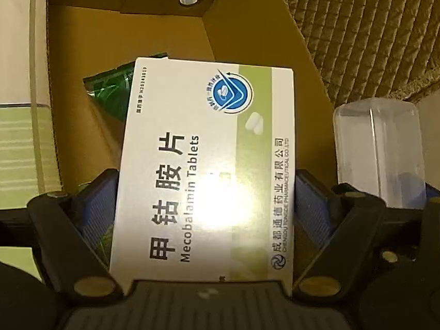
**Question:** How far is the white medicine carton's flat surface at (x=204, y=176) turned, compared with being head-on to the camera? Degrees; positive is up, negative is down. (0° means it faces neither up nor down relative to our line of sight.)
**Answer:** 10

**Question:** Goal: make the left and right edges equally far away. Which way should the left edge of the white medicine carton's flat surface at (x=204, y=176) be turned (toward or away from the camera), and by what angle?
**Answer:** Turn it away from the camera by 3 degrees.

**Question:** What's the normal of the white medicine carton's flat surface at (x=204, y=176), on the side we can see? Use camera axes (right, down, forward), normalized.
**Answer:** x=0.08, y=-0.21, z=-0.97

